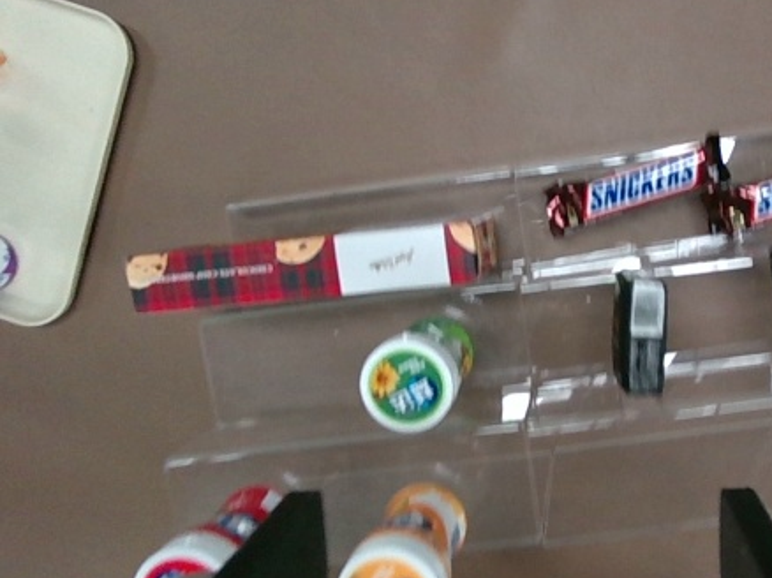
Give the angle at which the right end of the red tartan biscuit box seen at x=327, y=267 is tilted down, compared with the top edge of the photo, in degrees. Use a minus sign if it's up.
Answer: -6
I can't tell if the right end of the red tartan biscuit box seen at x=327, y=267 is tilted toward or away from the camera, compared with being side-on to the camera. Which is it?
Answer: toward
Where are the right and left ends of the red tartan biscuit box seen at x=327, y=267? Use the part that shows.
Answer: x=497, y=249 and x=128, y=288
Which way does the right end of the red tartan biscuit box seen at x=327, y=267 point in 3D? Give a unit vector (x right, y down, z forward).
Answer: [0.95, -0.10, -0.30]
